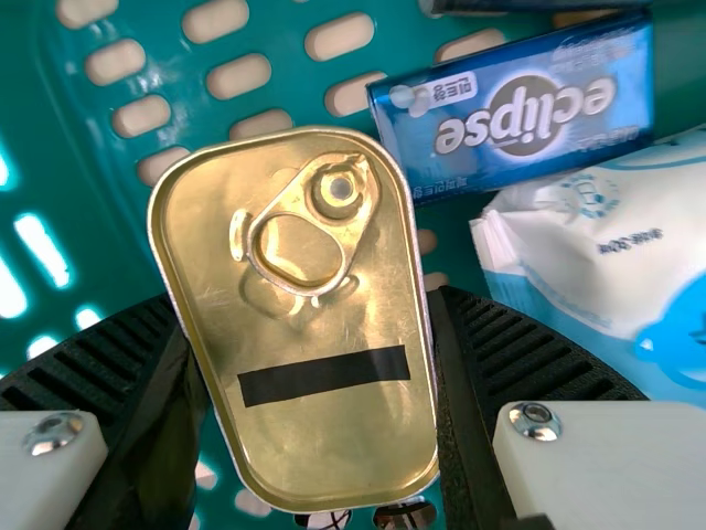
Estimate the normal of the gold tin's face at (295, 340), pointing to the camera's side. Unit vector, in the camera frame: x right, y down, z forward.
x=0.04, y=0.22, z=-0.97
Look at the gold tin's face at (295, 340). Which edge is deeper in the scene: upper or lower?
The lower edge.
